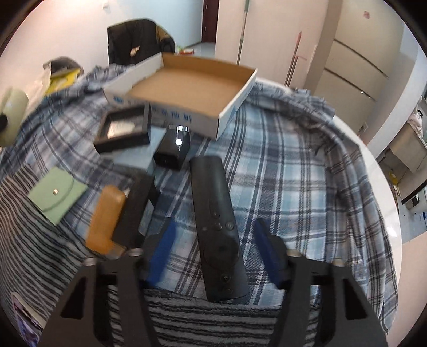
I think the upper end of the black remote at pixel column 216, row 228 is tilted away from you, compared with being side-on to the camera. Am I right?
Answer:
Yes.
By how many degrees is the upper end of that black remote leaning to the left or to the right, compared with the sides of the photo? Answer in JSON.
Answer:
{"direction": "left", "degrees": 10}
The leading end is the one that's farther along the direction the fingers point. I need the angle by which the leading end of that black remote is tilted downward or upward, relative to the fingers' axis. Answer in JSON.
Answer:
{"direction": "up", "degrees": 42}
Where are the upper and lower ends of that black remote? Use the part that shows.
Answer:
column 204, row 155 and column 229, row 299
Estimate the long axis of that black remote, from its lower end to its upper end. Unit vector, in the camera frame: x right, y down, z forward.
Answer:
x=-0.16, y=-0.81, z=0.57
